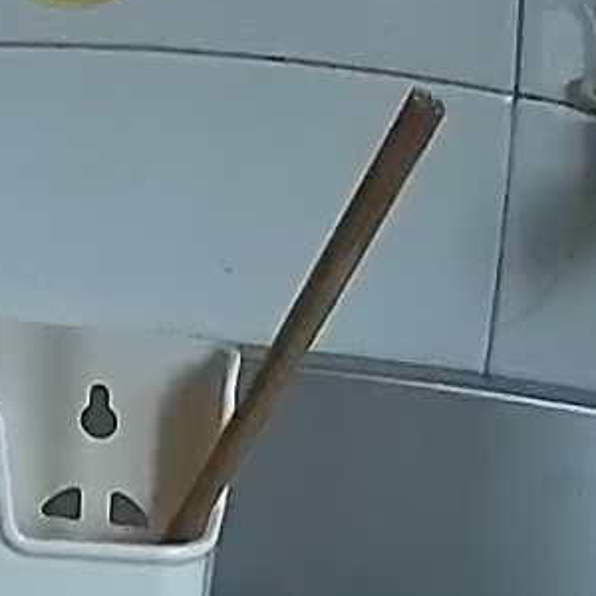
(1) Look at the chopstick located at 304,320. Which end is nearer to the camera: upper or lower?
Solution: the upper end
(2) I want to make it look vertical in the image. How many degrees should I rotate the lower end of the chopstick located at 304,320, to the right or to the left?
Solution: turn it to the right by 30°
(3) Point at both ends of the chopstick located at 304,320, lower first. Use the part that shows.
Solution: 171,548 and 433,93
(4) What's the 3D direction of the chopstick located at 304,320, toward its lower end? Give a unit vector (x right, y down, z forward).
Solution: (-0.42, 0.74, 0.52)
